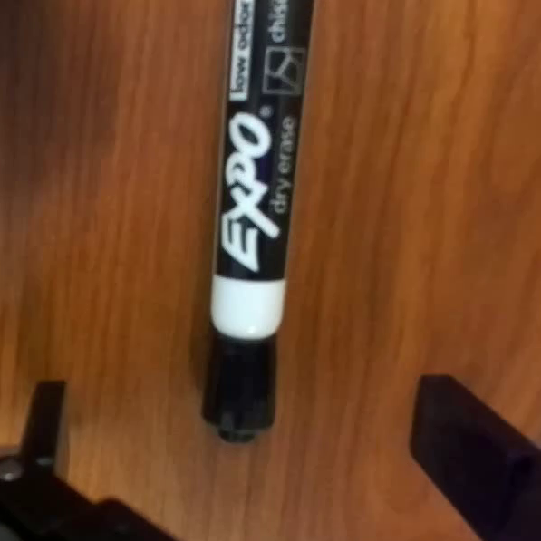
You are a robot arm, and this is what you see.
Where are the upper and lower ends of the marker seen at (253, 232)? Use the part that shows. (271, 0) and (236, 442)
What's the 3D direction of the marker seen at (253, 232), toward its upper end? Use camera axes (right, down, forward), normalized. x=0.07, y=-0.97, z=-0.21
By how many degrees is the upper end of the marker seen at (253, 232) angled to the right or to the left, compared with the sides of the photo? right by 4 deg
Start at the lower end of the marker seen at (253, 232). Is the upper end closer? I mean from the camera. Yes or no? yes
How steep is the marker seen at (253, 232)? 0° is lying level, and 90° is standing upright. 1 deg
